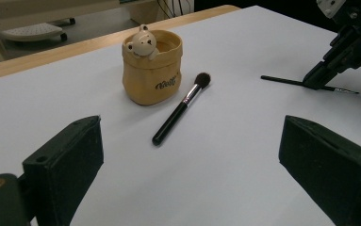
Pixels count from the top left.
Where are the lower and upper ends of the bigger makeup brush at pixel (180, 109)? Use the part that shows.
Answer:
(153, 144) and (207, 73)
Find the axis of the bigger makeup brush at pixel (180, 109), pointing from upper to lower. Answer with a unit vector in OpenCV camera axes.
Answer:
[-0.46, 0.62, -0.63]
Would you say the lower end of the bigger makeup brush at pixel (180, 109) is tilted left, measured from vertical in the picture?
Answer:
yes
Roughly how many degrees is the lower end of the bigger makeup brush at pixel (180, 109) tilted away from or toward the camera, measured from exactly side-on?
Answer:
42 degrees toward the camera
